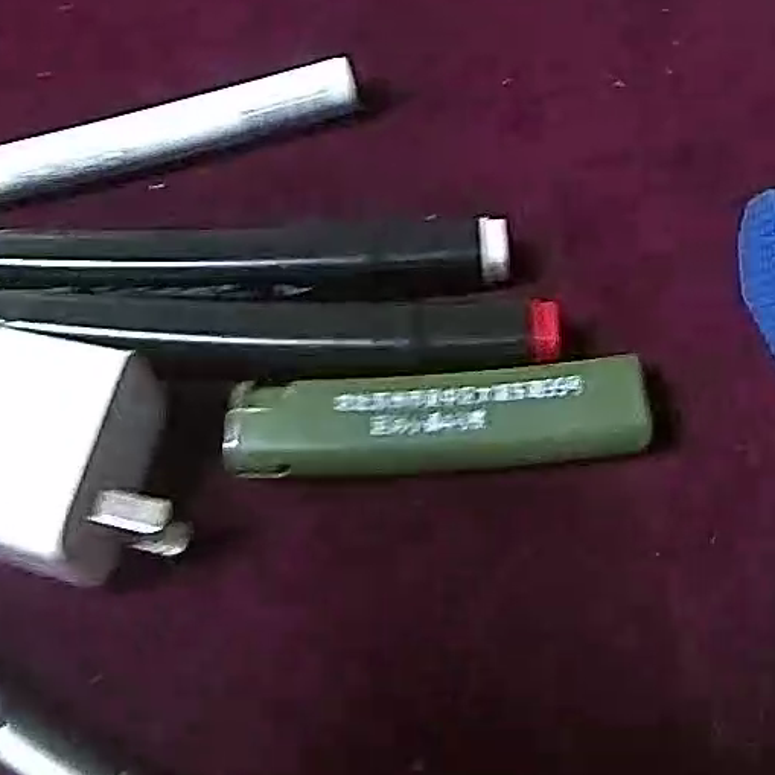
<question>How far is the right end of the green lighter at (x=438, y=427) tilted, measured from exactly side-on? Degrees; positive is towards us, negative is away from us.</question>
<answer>4</answer>
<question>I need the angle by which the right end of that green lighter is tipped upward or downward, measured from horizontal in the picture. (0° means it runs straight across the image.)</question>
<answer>5° up.</answer>
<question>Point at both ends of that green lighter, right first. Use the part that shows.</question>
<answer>(x=653, y=398) and (x=222, y=438)</answer>
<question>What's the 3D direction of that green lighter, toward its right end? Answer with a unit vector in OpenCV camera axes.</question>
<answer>[0.99, -0.08, -0.11]</answer>
